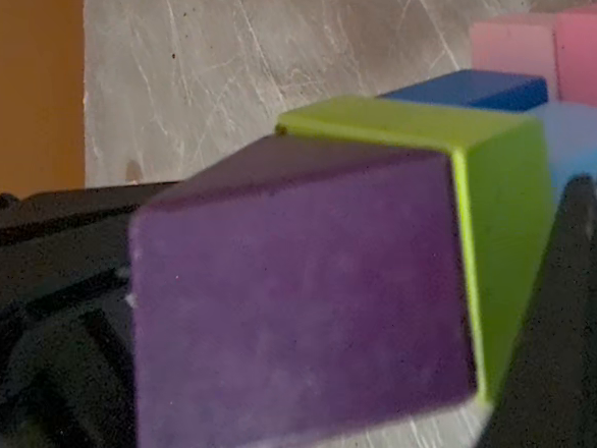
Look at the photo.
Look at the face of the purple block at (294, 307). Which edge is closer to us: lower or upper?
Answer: the upper edge
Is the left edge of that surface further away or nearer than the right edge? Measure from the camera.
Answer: further away
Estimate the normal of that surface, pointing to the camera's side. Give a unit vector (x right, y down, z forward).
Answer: [-0.25, 0.32, -0.91]
